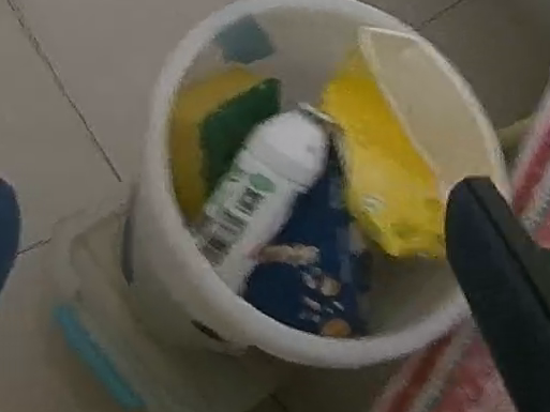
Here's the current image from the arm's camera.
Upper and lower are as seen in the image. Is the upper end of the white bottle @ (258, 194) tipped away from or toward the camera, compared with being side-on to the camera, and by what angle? 10° toward the camera
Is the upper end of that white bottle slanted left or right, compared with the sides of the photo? right
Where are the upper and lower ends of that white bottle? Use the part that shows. (309, 114) and (206, 273)
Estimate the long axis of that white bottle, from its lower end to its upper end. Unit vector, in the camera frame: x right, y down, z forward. (0.53, -0.83, -0.17)
